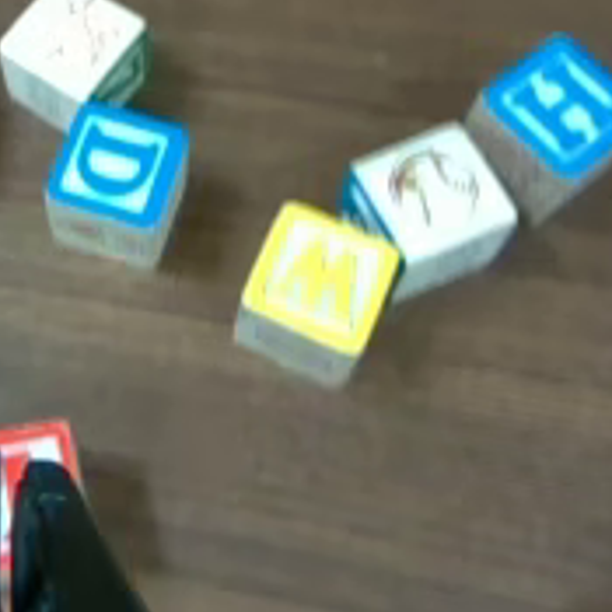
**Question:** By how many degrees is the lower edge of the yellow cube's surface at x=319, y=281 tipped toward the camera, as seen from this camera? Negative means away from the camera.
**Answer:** 20

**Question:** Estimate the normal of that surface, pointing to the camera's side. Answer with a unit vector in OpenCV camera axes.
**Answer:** (0.10, -0.31, -0.94)

